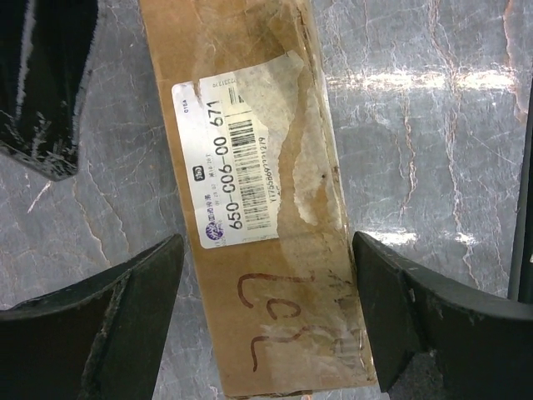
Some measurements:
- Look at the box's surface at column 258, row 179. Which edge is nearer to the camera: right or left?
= Right
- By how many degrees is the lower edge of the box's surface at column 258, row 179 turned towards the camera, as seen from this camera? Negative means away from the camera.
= -1
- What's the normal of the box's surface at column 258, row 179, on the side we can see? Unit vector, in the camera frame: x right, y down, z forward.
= [-0.14, 0.09, -0.99]
